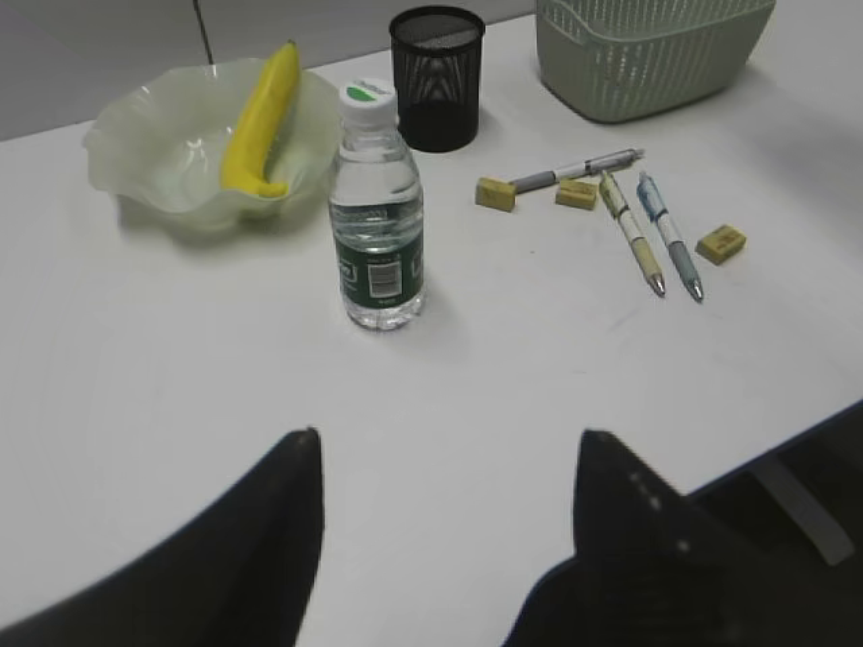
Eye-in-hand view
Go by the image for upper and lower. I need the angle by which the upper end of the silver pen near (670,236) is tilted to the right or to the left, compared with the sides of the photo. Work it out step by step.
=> Ends: upper (638,173); lower (703,300)
Result: 27 deg left
